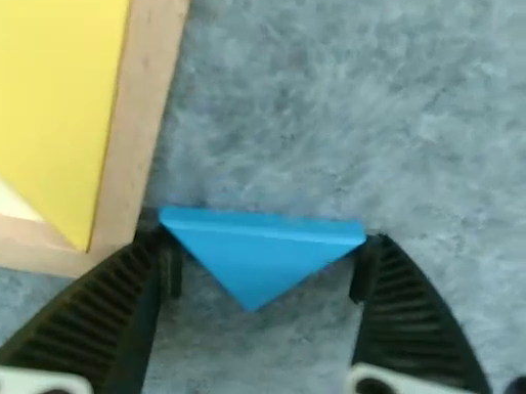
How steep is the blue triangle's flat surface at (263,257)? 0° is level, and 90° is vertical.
1 deg
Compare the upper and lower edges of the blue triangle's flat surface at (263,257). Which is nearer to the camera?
Upper
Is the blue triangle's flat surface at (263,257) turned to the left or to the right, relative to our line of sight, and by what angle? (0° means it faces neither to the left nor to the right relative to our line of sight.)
Right by 5 deg
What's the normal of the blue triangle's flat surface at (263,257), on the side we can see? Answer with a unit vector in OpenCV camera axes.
[0.07, 0.61, -0.79]
